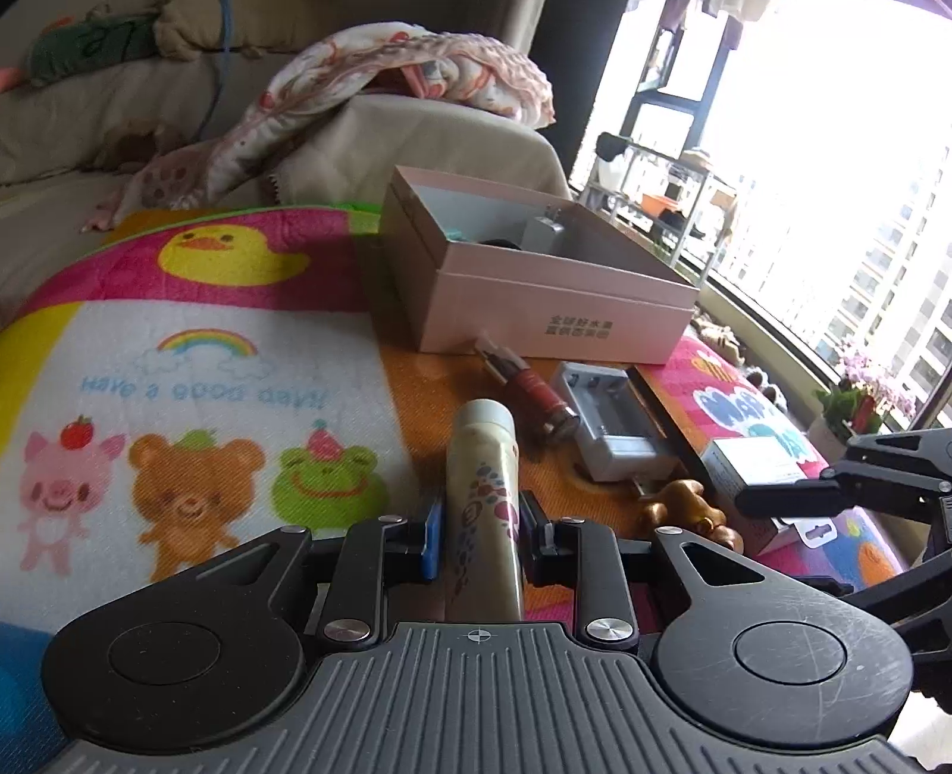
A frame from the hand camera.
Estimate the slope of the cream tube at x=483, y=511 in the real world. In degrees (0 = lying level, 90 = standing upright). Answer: 3°.
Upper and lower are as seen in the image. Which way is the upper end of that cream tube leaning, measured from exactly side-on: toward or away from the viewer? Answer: Away.
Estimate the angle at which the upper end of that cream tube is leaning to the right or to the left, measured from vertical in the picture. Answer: 0°.
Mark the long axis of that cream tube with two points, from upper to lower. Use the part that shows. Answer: x=483, y=399 and x=482, y=623
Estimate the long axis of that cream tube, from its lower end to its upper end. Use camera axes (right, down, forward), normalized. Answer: (0.02, -0.55, 0.84)
